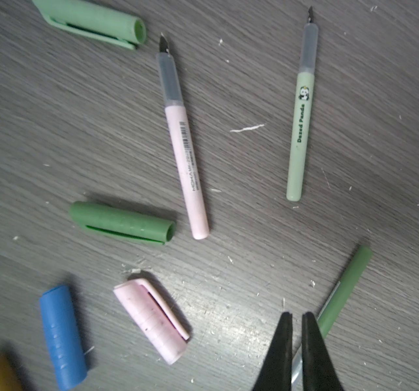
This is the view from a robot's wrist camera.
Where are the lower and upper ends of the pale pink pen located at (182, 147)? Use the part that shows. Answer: (201, 239) and (159, 34)
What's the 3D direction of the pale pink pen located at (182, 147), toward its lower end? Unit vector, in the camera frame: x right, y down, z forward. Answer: [0.19, 0.98, -0.02]
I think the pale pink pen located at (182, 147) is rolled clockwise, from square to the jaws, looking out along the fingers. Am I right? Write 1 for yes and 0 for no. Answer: 0
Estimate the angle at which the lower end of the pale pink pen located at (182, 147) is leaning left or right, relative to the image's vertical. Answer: 12 deg right
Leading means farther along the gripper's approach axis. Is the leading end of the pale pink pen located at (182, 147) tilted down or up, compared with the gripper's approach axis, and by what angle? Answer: 67 deg up
